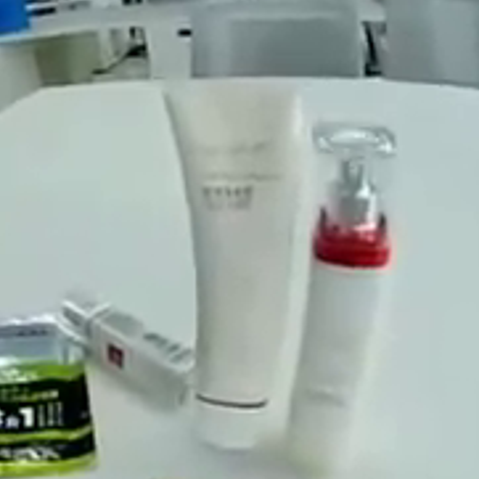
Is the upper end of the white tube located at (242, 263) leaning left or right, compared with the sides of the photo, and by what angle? 0°
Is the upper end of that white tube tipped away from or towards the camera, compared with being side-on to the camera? Towards
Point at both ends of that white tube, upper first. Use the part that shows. (229, 79) and (228, 447)
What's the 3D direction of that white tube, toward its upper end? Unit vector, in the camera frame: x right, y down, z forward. x=-0.02, y=-0.92, z=-0.38
